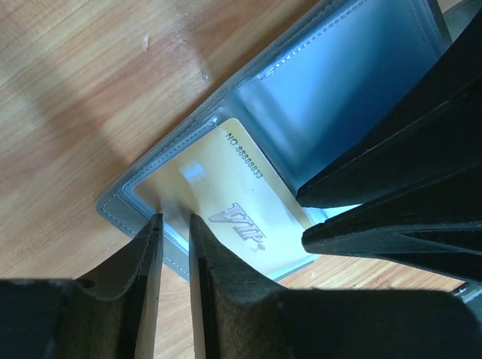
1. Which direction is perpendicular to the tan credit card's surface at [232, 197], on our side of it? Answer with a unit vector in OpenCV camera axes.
x=0.23, y=0.46, z=-0.86
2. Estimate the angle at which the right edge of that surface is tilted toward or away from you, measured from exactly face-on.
Away from me by 14 deg.
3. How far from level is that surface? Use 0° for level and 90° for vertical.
11 deg.
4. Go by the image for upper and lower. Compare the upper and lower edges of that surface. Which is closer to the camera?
The upper edge.
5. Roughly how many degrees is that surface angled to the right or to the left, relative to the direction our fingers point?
To the right by 4 deg.
